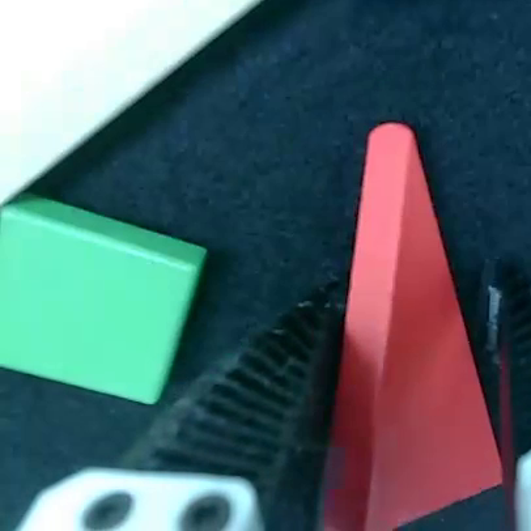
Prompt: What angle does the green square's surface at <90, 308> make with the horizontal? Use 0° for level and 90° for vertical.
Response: 3 degrees

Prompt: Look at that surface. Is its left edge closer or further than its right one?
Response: Further

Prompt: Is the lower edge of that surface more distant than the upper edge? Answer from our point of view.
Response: Yes

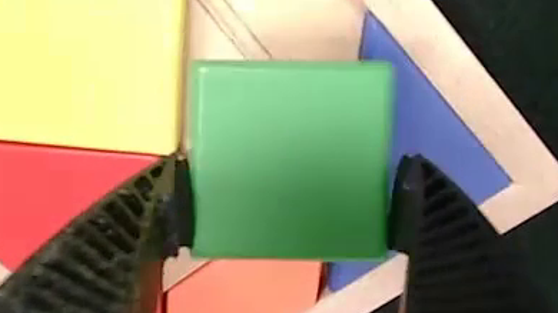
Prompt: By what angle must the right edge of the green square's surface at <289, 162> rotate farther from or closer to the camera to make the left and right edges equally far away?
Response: Turn it 1 degree farther from the camera

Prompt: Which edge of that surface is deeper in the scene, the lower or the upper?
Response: The lower edge

